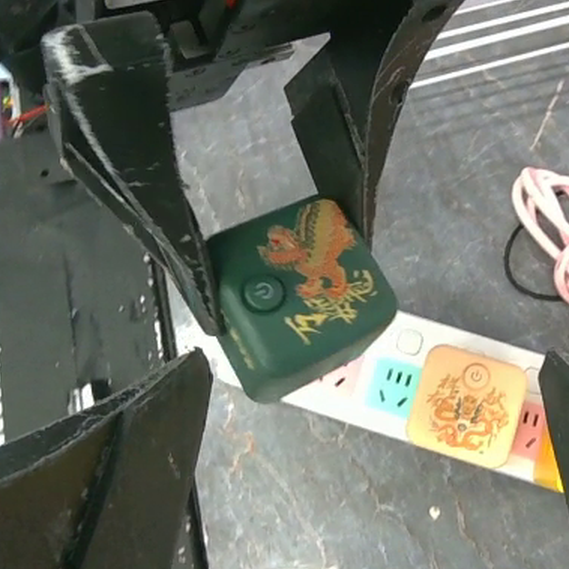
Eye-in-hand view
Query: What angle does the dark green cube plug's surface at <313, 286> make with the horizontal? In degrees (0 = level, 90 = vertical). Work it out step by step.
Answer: Normal (right, down, forward): [0.12, -0.33, -0.94]
Up: [-0.17, -0.28, -0.95]
Result: 17 degrees.
